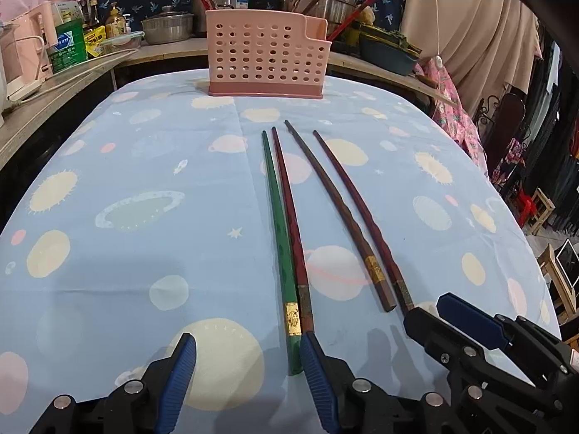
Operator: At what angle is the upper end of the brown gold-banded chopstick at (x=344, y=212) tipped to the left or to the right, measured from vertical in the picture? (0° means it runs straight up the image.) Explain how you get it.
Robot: Ends: upper (x=285, y=120); lower (x=391, y=310)
Result: To the left by 29 degrees.
